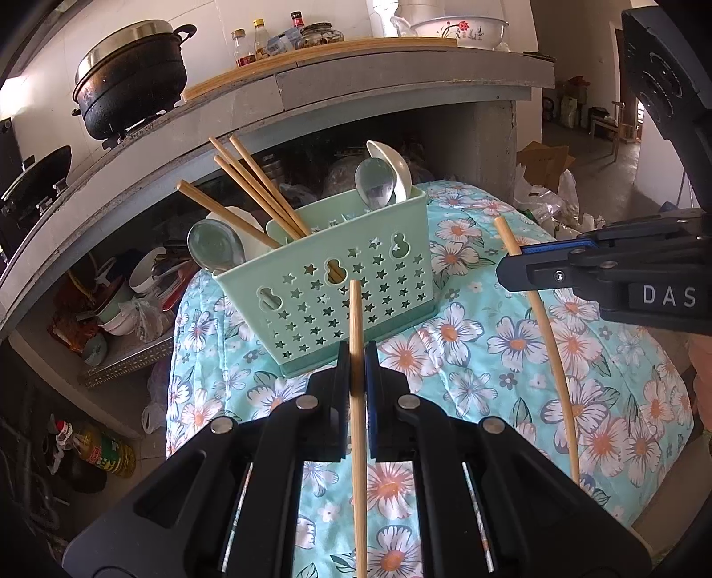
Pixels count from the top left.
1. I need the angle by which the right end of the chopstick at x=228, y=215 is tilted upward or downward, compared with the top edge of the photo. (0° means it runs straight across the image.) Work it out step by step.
Ends: right x=279, y=248; left x=178, y=183
Result: Down by 32°
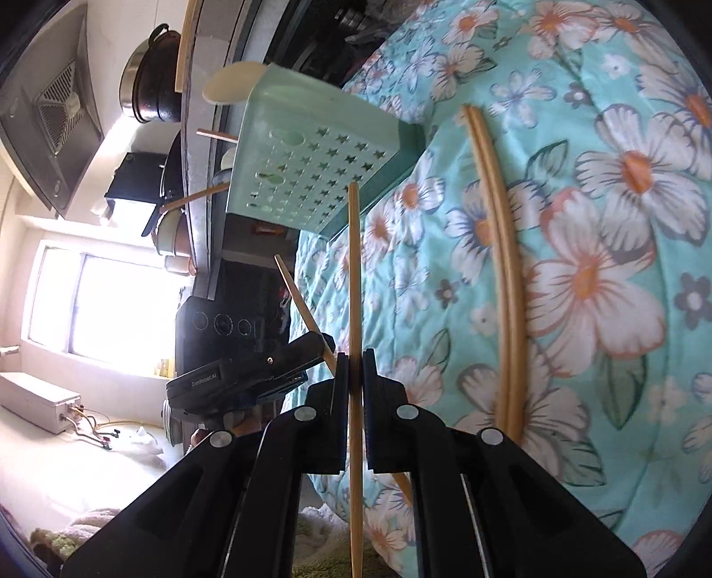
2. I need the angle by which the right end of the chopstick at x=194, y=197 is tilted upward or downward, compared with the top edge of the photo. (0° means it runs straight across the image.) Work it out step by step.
Ends: right x=229, y=185; left x=159, y=211
Result: Up by 20°
